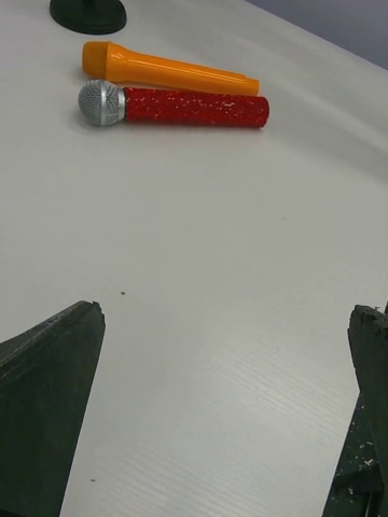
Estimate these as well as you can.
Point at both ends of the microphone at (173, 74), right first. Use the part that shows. (258, 88) and (82, 58)
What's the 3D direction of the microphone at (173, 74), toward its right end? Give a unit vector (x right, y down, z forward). (0.97, 0.04, 0.23)
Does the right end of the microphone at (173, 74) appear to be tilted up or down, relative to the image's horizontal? Down.
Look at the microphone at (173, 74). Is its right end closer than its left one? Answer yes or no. No.
